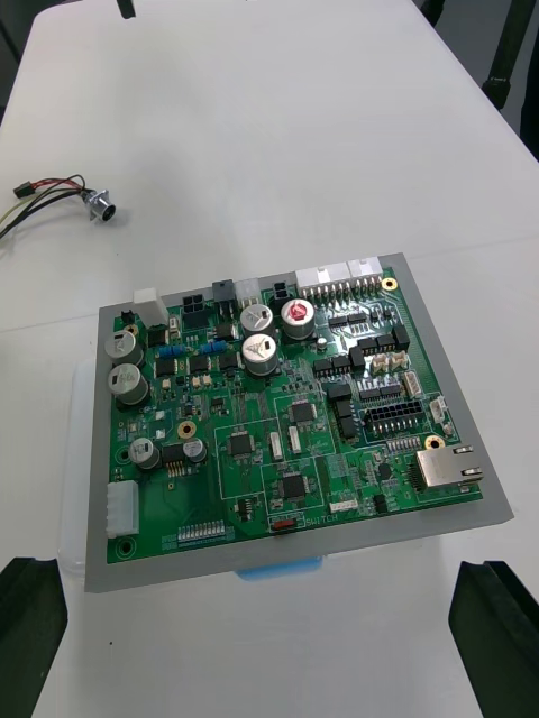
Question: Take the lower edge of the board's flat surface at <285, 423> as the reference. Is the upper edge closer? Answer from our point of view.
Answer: Nope.

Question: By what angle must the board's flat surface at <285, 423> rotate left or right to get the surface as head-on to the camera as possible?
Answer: Turn it right by 4°.

